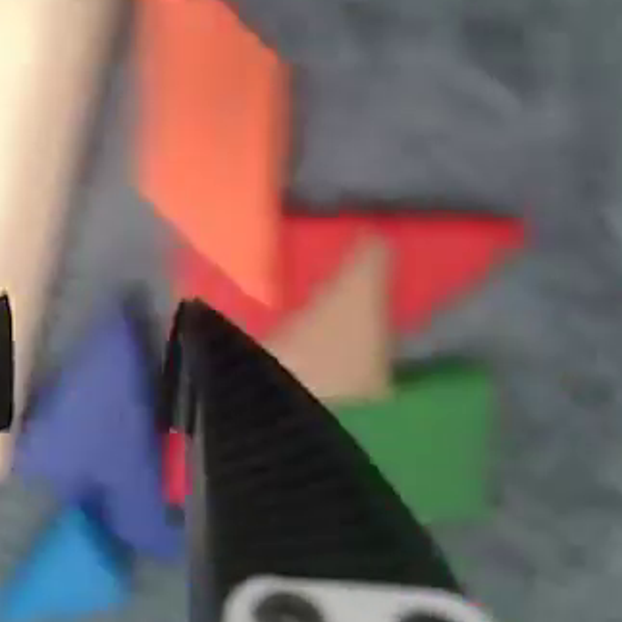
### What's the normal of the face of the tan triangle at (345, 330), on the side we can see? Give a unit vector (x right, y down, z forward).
(0.18, 0.42, -0.89)

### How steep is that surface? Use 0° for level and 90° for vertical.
3 degrees.

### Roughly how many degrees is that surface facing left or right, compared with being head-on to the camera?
Right by 14 degrees.

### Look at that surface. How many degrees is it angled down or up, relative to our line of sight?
Down by 26 degrees.

